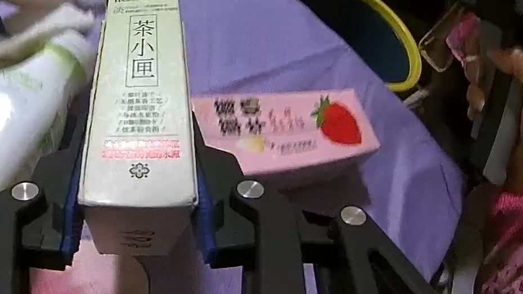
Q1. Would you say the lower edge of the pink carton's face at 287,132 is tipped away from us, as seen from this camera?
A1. nope

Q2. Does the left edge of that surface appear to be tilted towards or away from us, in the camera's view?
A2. towards

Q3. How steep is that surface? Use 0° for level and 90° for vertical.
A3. 3°

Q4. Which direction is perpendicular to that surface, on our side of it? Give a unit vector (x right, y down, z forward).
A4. x=0.37, y=-0.43, z=-0.82

